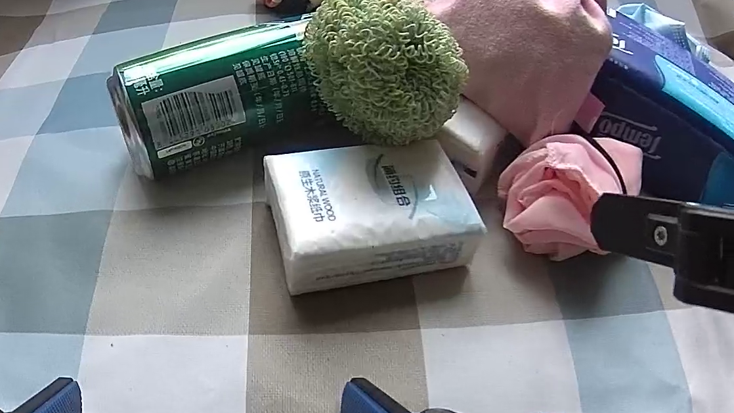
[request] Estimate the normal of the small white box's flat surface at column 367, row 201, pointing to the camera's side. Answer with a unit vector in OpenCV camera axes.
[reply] x=0.15, y=-0.65, z=-0.74
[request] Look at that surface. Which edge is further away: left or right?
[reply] The right edge
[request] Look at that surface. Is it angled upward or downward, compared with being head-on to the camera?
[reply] Upward
